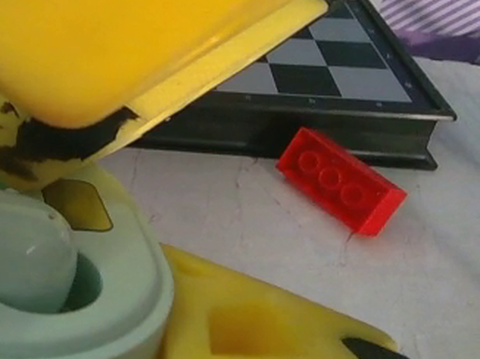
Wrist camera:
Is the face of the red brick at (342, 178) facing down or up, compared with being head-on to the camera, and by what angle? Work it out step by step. Normal (right, down, forward): (-0.58, -0.11, -0.81)
Result: 7 degrees up
